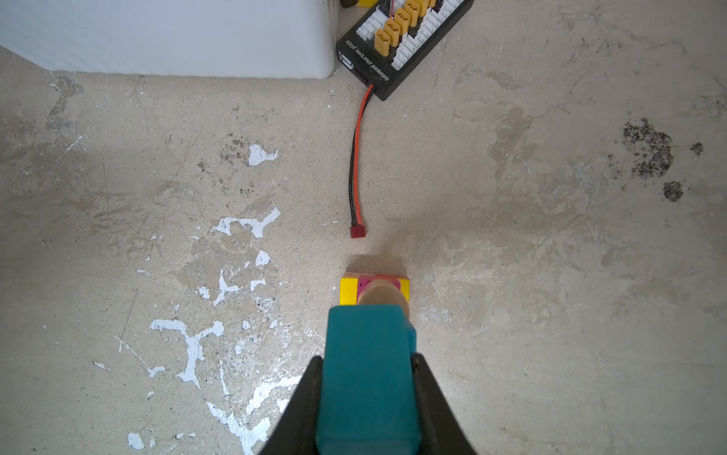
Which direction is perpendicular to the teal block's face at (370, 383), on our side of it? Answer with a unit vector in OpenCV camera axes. x=0.00, y=-0.79, z=-0.61
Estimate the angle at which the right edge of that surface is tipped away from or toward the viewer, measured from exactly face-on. away by 1°
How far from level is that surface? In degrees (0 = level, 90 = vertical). 46°
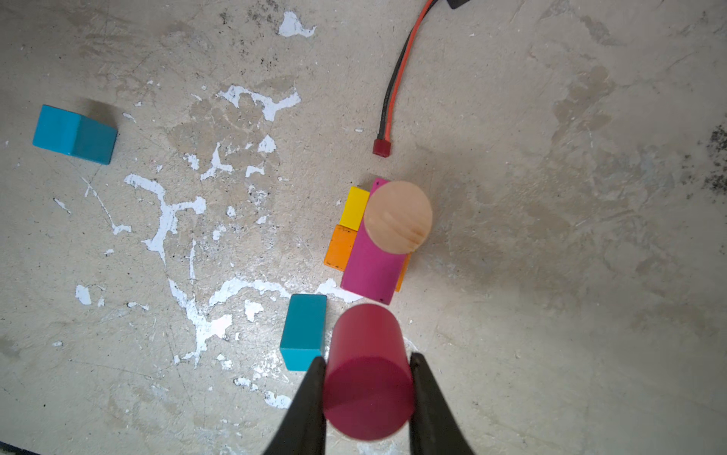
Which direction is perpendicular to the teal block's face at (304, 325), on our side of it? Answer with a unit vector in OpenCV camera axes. x=0.03, y=-0.71, z=-0.70
